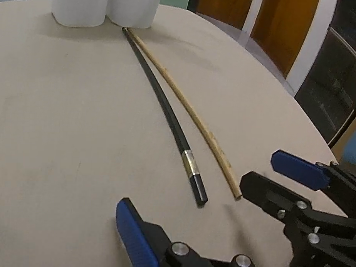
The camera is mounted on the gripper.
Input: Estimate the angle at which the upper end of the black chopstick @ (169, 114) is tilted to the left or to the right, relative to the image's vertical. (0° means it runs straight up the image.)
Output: 25 degrees left
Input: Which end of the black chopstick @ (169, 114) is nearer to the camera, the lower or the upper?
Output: lower
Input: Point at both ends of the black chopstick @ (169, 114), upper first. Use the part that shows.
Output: (122, 28) and (203, 205)
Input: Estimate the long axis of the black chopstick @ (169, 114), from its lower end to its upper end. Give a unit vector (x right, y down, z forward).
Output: (-0.33, -0.75, 0.57)
